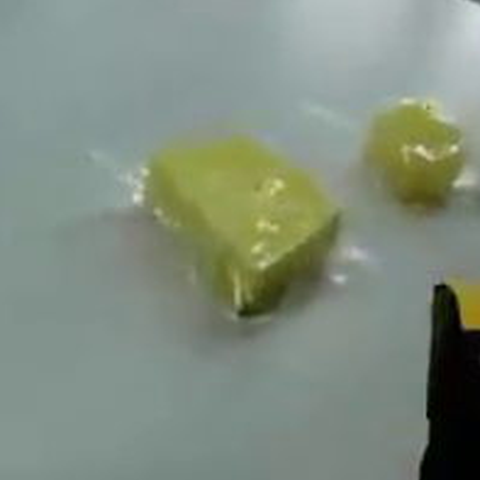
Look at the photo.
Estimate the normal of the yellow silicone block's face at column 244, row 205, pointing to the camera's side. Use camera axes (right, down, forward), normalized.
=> (0.24, -0.66, -0.71)
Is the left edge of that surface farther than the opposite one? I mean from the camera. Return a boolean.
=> false
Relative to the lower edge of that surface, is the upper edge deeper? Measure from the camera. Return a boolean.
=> true
